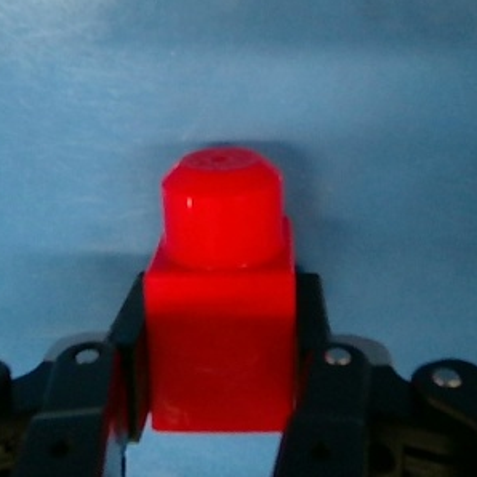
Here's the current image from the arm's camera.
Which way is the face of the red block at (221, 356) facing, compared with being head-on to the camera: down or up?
down
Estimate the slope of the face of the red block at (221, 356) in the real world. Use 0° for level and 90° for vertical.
9°
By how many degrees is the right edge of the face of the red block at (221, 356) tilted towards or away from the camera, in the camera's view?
6° towards
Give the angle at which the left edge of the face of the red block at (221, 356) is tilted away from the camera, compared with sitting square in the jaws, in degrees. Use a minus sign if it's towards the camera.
1
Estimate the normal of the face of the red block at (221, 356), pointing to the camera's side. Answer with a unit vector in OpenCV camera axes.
[-0.07, 0.28, -0.96]
